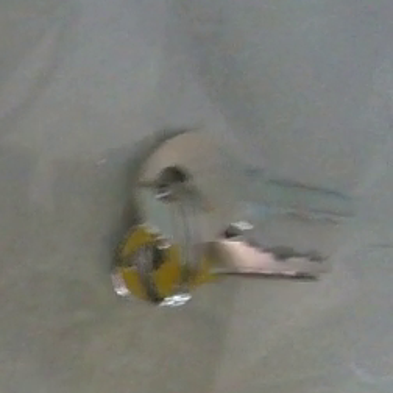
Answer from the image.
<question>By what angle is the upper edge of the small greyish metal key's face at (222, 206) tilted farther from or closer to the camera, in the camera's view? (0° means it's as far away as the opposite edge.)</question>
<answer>closer by 22°</answer>
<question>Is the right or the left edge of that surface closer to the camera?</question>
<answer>left</answer>
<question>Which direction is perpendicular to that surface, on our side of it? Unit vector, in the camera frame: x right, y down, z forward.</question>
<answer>x=0.45, y=0.31, z=-0.84</answer>
